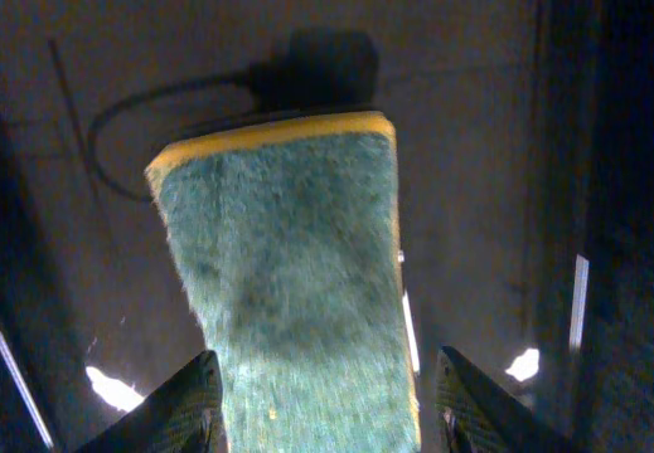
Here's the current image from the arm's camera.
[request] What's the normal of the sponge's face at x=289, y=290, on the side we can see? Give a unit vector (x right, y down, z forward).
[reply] x=0.05, y=0.31, z=-0.95
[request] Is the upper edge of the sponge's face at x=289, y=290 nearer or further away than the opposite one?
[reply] nearer
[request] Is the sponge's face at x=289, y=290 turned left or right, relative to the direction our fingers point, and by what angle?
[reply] 4° right
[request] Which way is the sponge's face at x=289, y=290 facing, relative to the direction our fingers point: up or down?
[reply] up
